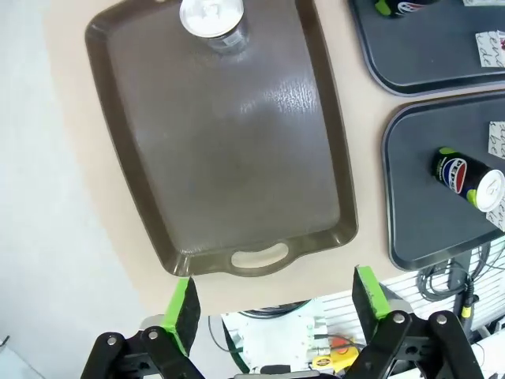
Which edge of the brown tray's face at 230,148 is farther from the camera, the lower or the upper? lower
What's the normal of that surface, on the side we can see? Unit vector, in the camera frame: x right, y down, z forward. [-0.04, 0.35, -0.93]
